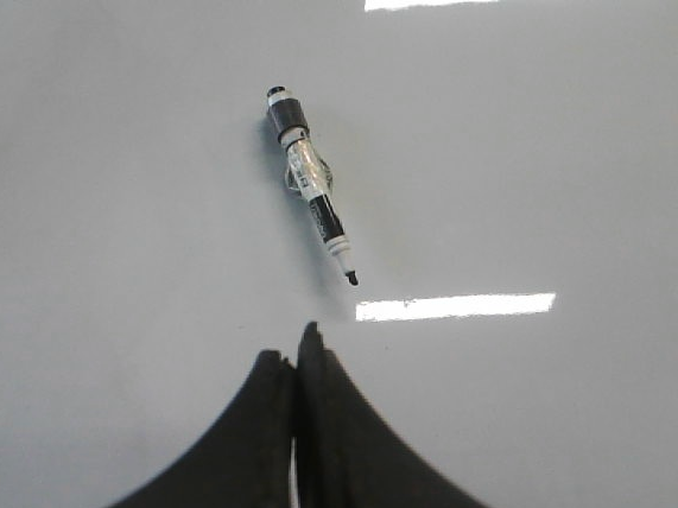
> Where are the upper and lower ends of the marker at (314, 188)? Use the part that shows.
(273, 87) and (353, 285)
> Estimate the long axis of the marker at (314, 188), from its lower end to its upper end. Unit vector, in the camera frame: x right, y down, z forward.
[-0.37, -0.91, 0.18]
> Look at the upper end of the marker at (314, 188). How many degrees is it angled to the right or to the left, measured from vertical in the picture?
22 degrees to the left.
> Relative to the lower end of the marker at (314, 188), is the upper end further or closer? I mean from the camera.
Further.
